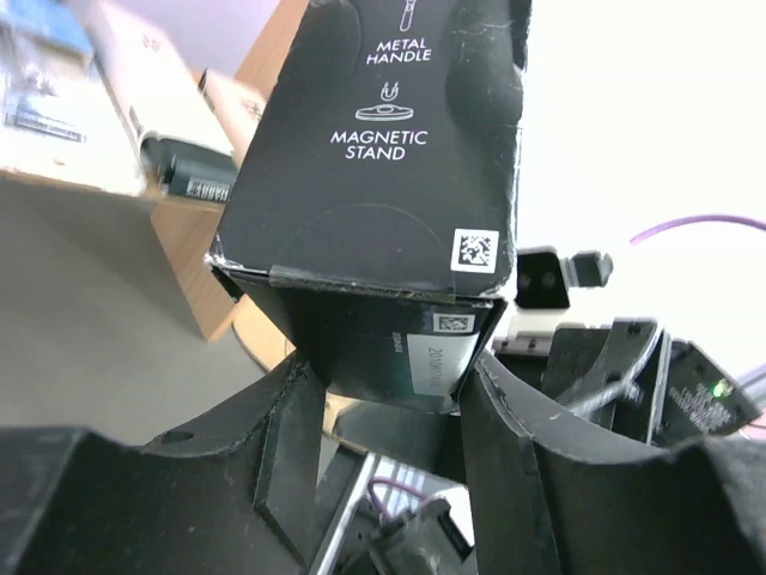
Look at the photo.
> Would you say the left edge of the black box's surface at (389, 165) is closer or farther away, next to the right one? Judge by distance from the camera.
Farther away
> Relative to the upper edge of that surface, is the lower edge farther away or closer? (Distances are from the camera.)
Closer
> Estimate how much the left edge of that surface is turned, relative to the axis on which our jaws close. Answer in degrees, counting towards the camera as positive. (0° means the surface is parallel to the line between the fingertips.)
-8
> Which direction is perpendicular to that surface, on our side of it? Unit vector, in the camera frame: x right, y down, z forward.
[-0.17, -0.43, -0.89]
